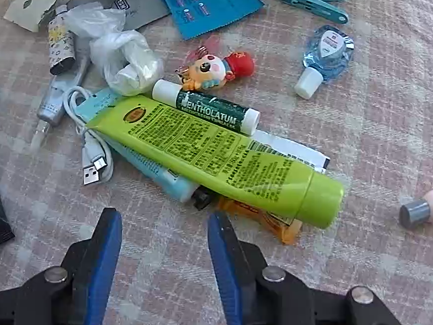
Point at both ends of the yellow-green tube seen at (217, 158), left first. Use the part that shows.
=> (96, 102) and (337, 213)
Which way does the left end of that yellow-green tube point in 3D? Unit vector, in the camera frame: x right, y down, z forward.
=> x=-0.86, y=-0.40, z=0.30
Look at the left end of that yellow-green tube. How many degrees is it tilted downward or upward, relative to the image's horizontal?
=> 25 degrees up
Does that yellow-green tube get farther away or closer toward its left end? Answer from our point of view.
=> farther away
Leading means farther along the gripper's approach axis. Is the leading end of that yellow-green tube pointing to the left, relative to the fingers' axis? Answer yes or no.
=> yes
